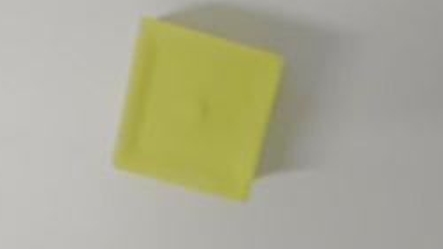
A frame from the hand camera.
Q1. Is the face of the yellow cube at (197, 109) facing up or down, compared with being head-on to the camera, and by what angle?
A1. down by 5°

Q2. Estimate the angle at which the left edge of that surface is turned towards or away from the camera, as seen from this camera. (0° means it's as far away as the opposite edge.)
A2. towards by 3°

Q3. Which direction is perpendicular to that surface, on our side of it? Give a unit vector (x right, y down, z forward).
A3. x=0.08, y=0.11, z=-0.99

